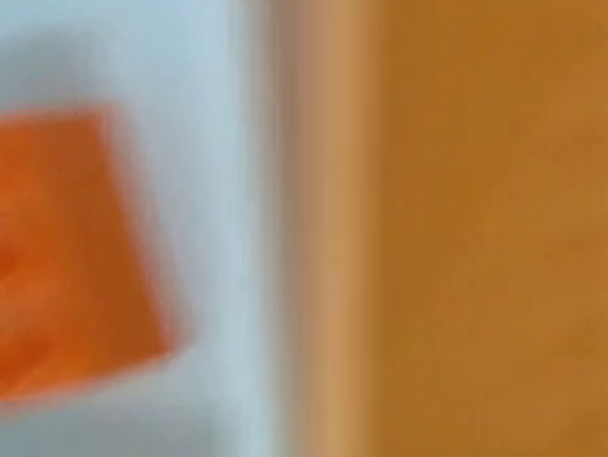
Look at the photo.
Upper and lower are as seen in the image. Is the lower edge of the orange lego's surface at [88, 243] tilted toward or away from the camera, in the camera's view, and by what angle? 12 degrees toward.
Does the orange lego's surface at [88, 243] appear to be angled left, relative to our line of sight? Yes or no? No.
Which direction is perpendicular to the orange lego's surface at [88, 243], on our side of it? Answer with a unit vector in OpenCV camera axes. (0.66, -0.19, -0.73)
